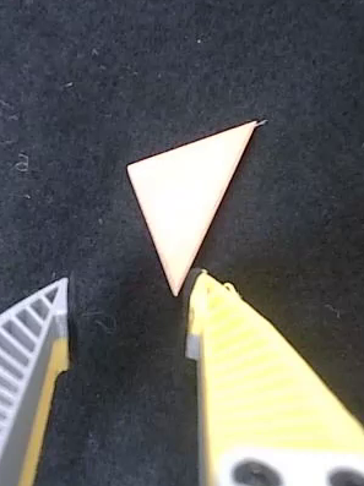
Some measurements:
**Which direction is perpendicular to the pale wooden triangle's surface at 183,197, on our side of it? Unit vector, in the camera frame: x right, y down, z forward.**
[0.14, 0.01, -0.99]

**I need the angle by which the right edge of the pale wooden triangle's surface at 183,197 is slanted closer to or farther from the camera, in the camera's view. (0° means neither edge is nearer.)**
Farther by 8 degrees

